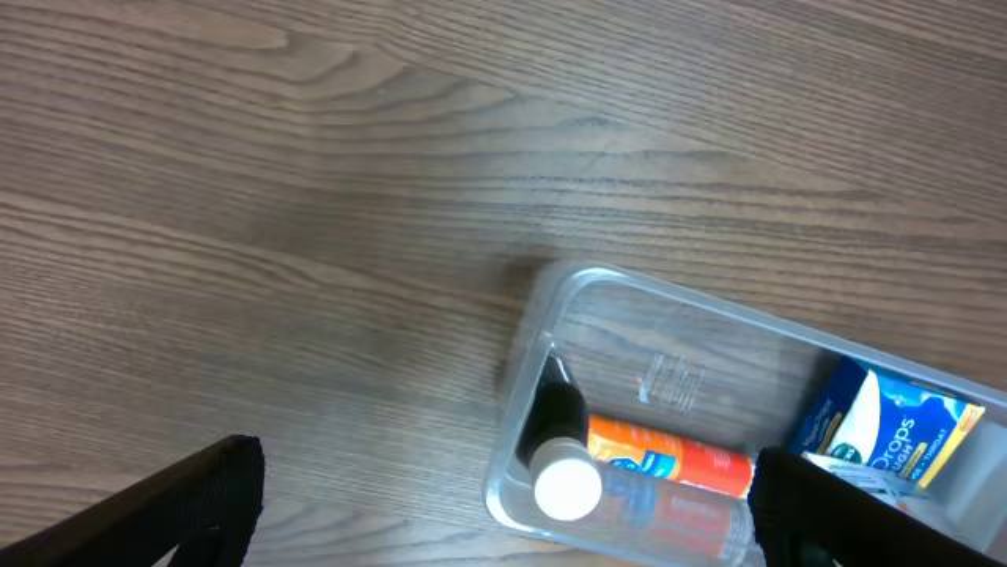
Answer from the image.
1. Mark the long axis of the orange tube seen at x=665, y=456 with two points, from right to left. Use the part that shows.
x=752, y=479 and x=586, y=436
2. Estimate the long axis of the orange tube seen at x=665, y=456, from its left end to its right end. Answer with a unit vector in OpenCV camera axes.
[0.95, 0.28, 0.10]
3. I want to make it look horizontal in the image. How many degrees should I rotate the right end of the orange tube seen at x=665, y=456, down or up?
turn it 15° up
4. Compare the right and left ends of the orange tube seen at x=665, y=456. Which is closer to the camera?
left
